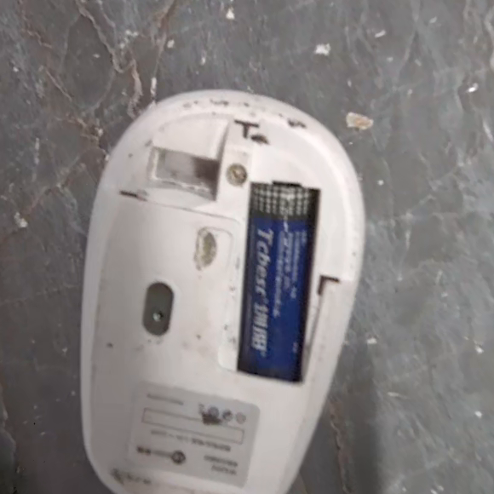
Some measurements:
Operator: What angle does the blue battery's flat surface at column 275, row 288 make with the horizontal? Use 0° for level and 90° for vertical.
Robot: 6 deg
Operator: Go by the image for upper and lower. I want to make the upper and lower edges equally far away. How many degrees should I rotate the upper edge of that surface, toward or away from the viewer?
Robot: turn it away from the viewer by 15 deg
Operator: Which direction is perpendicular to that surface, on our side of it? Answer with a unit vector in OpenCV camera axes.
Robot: (-0.11, 0.19, -0.98)
